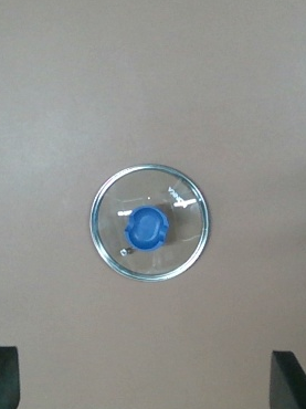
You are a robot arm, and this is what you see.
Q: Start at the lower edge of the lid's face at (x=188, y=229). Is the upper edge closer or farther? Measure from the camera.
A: closer
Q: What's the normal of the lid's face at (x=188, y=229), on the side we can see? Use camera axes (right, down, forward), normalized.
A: (-0.09, 0.11, -0.99)
